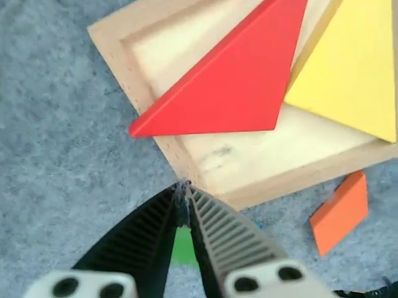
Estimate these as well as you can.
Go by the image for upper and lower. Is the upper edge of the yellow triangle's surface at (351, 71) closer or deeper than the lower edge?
Closer
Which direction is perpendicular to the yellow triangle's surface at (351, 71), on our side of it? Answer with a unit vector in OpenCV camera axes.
x=0.06, y=0.55, z=-0.83
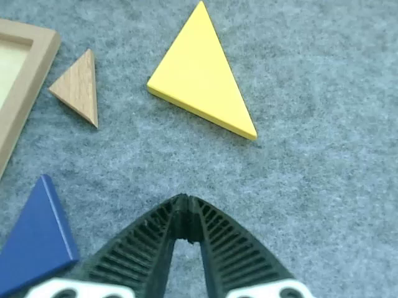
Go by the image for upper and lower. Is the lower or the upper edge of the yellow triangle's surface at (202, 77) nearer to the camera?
Lower
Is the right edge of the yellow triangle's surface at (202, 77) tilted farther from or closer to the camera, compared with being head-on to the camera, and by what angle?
2° farther
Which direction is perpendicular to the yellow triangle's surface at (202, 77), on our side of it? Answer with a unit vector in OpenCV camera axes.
x=0.01, y=-0.30, z=-0.96
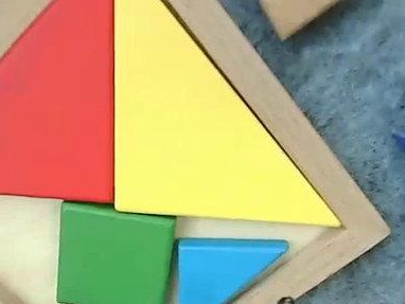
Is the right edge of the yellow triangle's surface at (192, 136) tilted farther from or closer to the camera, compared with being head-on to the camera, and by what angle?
1° closer
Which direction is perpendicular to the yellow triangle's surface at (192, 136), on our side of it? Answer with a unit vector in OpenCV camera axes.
x=0.00, y=0.17, z=-0.99
